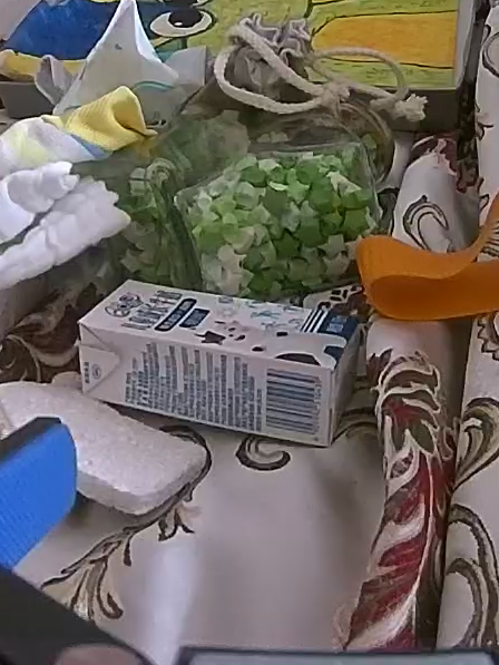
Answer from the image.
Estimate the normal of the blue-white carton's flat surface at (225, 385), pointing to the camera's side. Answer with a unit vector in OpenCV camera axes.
[-0.35, 0.39, -0.85]
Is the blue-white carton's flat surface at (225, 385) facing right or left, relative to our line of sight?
left
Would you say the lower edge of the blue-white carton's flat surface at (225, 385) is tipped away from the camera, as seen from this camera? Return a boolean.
true
